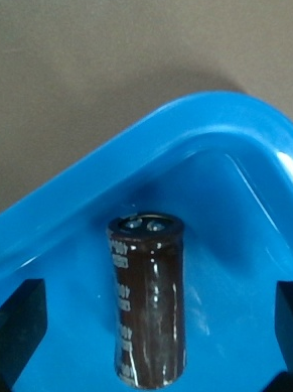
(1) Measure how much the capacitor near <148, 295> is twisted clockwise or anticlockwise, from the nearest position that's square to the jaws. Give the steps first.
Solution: Ends: lower <153, 389>; upper <144, 212>
Axis, upper to lower (right, down, forward): (0.05, 0.96, 0.28)
Fingers: (0.10, -0.19, 0.98)
Result: 0 degrees.
